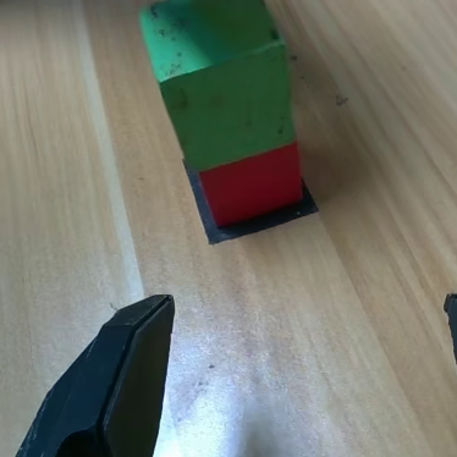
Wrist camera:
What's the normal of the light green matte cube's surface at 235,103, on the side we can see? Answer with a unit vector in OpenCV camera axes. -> x=0.24, y=0.77, z=-0.59
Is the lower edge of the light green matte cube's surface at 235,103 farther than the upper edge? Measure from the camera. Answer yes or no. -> yes
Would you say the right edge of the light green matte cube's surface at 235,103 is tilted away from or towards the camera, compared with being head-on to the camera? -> away
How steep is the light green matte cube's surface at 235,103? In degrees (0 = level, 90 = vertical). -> 90°
